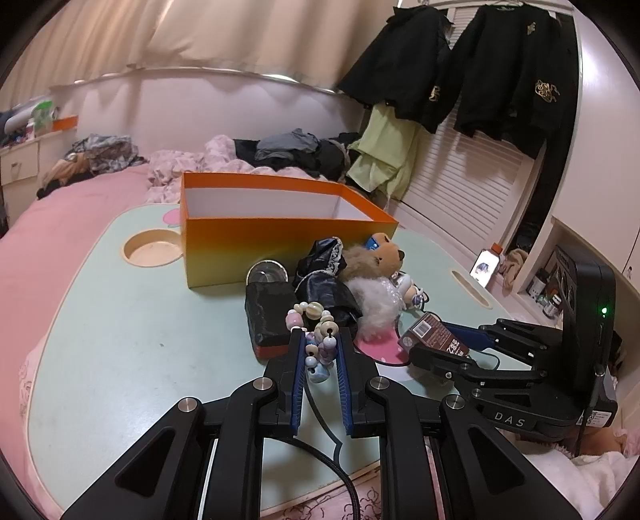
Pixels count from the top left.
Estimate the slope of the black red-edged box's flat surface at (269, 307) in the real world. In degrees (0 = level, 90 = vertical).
3°.
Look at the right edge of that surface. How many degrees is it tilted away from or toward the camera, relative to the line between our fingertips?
13° away from the camera.
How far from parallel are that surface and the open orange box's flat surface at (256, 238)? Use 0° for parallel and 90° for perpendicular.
89°.
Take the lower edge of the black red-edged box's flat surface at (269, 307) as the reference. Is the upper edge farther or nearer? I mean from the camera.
Farther.
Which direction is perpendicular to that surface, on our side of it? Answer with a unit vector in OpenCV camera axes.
x=0.23, y=-0.82, z=-0.53
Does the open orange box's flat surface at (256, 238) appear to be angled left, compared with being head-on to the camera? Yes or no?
No.
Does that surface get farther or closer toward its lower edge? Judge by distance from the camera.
Farther.
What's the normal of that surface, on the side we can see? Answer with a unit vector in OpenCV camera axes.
x=0.49, y=0.59, z=-0.64
